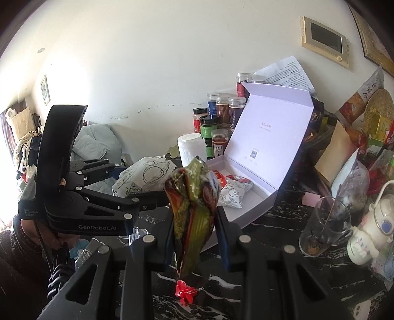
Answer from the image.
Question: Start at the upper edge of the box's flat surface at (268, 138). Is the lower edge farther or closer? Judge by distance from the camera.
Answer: Closer.

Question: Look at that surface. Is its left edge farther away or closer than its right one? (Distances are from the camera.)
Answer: Farther away.

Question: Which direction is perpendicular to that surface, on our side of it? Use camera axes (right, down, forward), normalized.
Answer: [-0.80, -0.20, -0.57]

